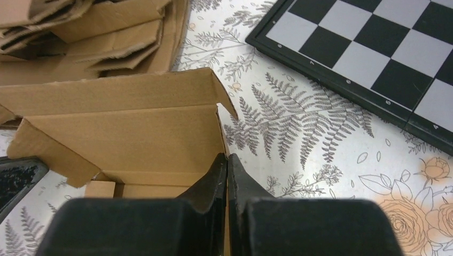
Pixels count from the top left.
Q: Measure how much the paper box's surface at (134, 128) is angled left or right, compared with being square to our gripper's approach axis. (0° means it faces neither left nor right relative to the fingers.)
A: Left by 4 degrees.
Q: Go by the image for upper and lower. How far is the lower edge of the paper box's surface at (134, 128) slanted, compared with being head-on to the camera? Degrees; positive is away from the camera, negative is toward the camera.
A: 54
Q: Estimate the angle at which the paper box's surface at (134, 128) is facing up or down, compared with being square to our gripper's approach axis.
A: Down by 1 degree.
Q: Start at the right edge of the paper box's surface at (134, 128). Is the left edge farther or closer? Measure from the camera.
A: Farther.
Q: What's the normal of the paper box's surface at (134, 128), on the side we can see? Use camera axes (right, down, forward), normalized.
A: x=-0.08, y=0.77, z=-0.63
